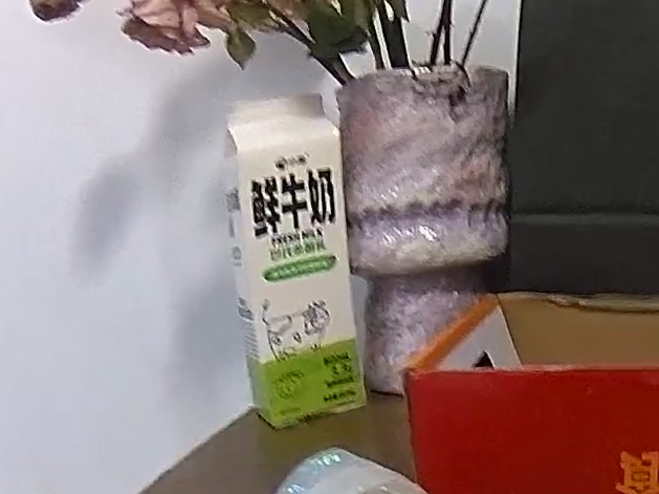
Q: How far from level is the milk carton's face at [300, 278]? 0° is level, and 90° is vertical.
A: 89 deg
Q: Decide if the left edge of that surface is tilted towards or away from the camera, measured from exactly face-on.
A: Towards
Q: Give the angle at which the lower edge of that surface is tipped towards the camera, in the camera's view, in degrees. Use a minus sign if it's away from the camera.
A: -2
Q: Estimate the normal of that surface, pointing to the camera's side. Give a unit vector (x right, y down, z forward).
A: (0.25, 0.00, -0.97)
